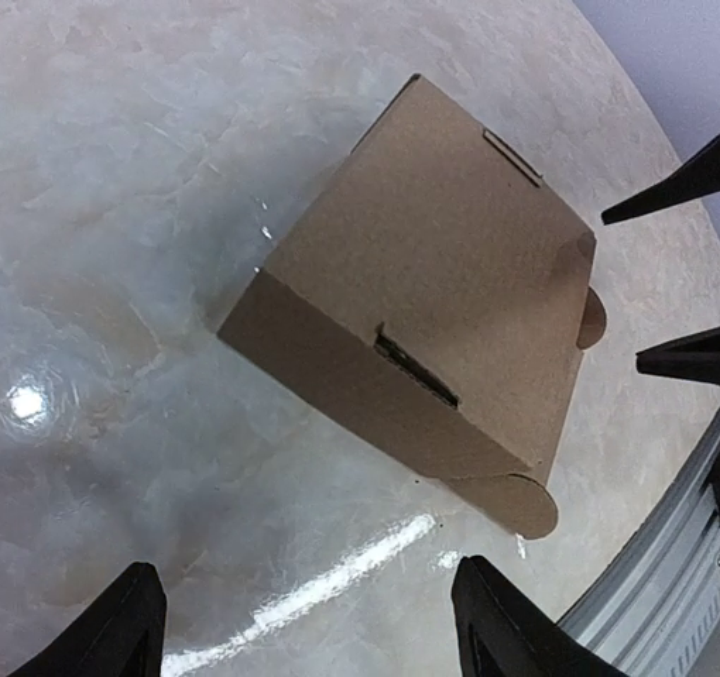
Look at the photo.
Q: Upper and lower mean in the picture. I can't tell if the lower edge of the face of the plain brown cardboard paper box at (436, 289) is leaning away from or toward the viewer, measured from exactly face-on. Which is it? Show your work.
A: Normal (right, down, forward): (0.43, -0.26, -0.87)
Result: Toward the viewer
